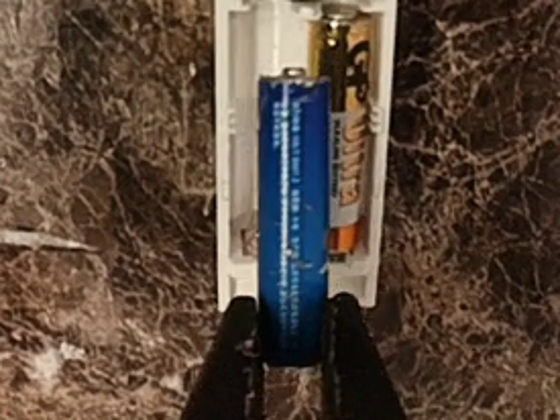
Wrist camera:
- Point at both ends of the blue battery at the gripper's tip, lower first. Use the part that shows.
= <293, 365> and <294, 70>
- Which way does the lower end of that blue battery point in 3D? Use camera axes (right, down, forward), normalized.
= (0.00, 0.93, 0.36)
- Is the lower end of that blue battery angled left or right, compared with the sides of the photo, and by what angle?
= 0°
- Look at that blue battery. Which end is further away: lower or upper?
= the lower end
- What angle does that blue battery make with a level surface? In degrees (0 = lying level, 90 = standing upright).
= 7°
